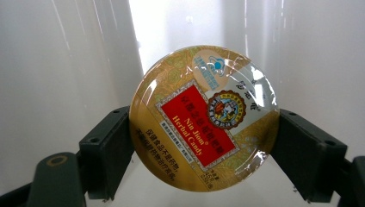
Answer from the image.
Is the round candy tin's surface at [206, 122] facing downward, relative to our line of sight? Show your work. Normal (right, down, forward): (0.00, 0.22, -0.98)
Result: yes
